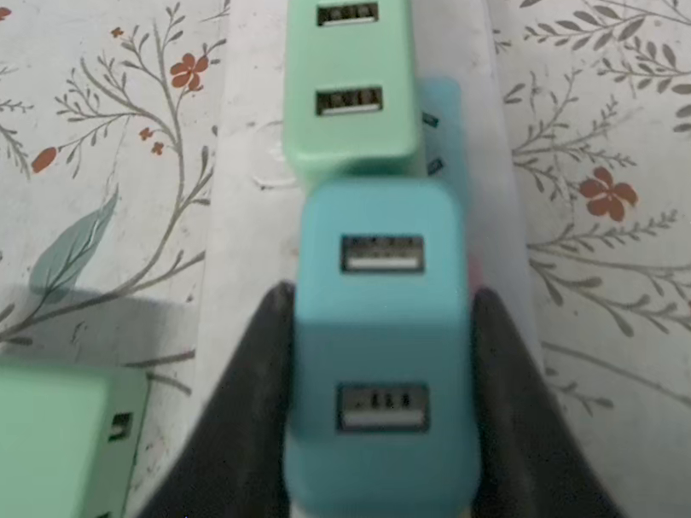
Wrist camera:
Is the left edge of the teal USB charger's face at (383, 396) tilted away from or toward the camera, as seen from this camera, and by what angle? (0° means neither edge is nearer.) away from the camera by 2°
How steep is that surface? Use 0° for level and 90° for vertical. 7°
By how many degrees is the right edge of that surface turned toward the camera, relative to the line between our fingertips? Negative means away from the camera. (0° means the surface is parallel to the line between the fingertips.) 2
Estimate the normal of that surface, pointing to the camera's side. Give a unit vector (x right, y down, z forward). (-0.10, -0.03, -0.99)
